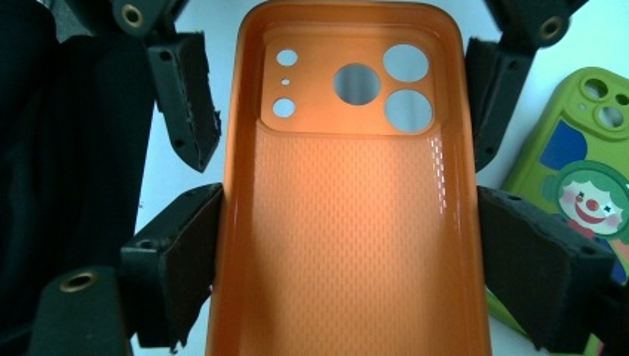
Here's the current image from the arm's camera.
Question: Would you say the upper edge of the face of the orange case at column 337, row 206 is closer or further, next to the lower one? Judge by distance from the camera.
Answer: Further

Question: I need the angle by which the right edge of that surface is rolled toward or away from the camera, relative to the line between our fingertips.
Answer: Toward the camera by 1°

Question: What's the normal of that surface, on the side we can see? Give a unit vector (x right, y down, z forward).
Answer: [-0.01, -0.23, -0.97]

